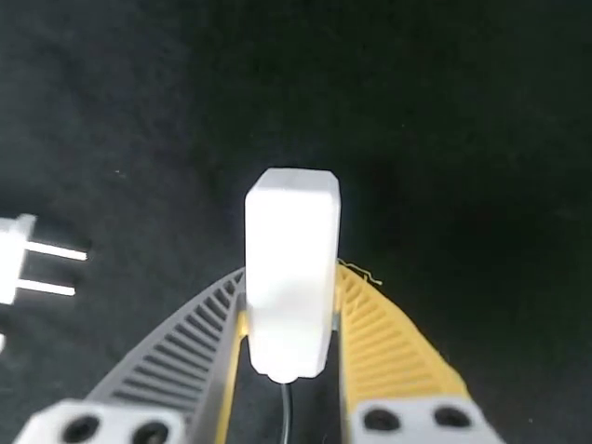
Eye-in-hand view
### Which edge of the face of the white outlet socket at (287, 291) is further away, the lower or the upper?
lower

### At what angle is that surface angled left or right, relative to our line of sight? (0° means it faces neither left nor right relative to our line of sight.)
left by 8°

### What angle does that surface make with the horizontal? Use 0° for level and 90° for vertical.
6°

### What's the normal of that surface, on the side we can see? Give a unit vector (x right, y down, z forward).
(-0.10, 0.41, -0.90)

